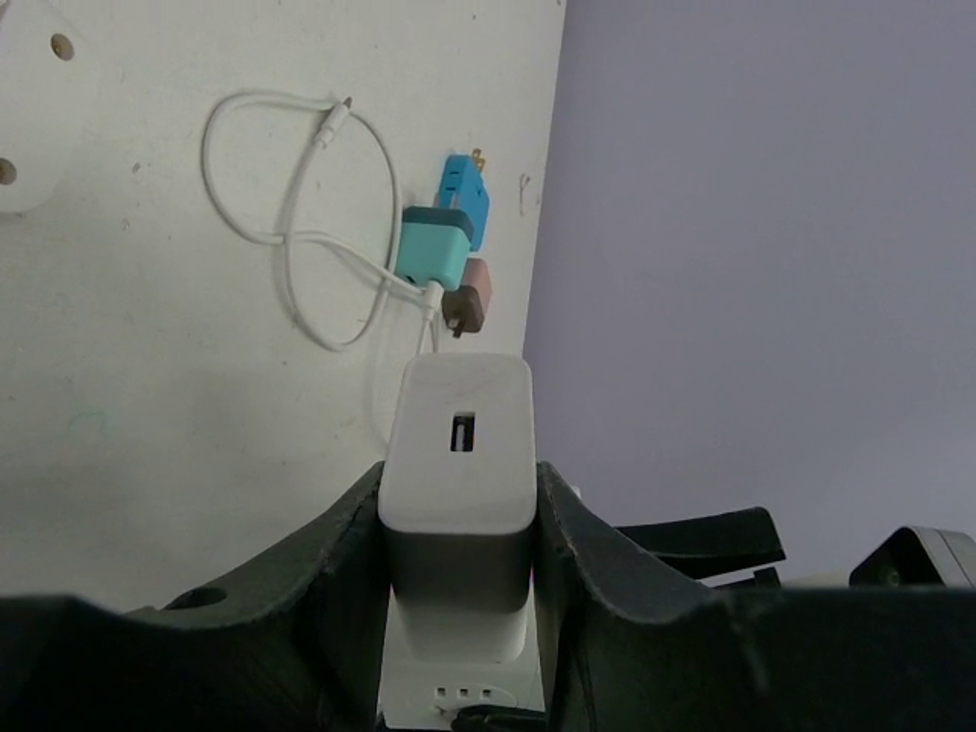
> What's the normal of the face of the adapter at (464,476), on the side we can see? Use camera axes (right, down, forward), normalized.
(-0.03, -0.72, -0.69)
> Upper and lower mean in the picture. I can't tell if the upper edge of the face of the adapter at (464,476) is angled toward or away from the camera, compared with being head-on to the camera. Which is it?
Away.
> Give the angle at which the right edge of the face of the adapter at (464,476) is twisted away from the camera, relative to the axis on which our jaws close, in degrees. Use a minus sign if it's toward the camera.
-2
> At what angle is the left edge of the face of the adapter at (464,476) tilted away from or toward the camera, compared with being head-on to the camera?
4° away.
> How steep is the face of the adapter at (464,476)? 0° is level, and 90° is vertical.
85°.
